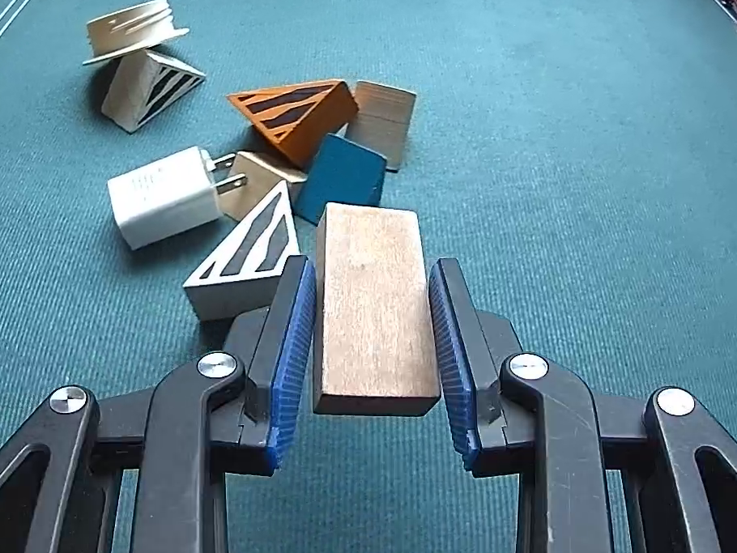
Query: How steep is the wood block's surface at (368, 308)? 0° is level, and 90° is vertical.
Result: 13 degrees.
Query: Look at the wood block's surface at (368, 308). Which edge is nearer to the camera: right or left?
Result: Left.
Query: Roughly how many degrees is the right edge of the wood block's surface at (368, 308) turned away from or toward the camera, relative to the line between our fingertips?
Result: 12 degrees away.
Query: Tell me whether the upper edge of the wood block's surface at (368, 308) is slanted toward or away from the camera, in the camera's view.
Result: Away.
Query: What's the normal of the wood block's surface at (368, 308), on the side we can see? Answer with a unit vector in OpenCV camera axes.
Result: [0.23, -0.61, -0.76]
